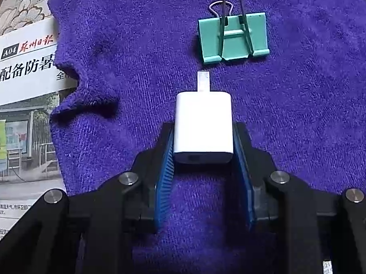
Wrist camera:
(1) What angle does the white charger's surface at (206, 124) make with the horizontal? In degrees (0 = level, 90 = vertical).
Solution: 1 degree
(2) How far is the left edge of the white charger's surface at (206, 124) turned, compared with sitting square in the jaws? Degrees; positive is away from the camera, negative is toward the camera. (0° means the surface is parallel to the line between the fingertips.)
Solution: 4
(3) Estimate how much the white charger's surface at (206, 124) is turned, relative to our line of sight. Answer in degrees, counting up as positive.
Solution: 20
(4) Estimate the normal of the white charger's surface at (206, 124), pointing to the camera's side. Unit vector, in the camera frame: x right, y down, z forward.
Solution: (-0.12, -0.30, -0.95)
